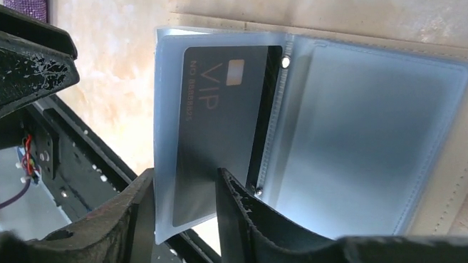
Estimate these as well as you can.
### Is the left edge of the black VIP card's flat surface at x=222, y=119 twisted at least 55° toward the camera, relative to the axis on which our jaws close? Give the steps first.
Normal (right, down, forward): x=0.69, y=0.37, z=-0.62
Line between the fingertips: x=0.99, y=0.01, z=0.14
Result: No.

